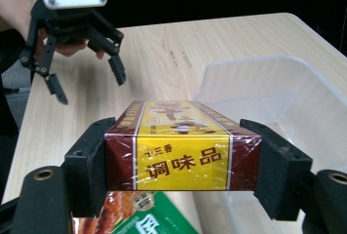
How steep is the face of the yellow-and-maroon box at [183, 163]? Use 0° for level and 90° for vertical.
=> 49 degrees.
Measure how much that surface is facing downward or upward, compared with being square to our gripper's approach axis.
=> Upward by 6 degrees.
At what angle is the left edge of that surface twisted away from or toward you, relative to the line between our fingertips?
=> 0 degrees.
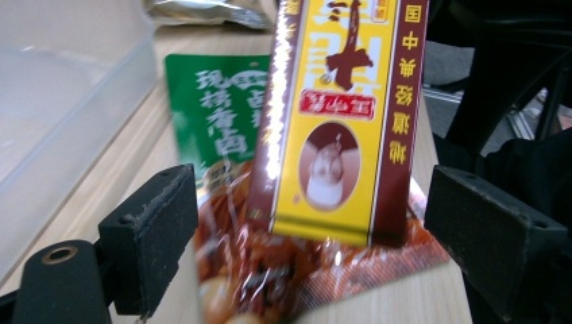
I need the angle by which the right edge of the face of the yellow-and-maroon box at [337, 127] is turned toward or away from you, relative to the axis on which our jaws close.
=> Toward me by 9 degrees.
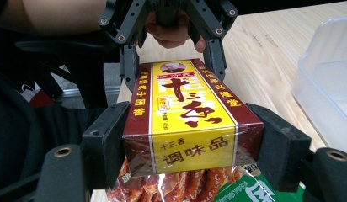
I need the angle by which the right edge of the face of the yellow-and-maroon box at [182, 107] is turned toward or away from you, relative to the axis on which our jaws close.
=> Toward me by 3 degrees.
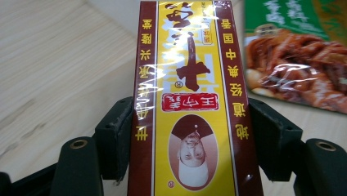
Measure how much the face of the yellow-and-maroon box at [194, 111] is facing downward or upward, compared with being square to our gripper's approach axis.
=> Upward by 37 degrees.
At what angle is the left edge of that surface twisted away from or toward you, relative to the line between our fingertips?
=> 0 degrees.
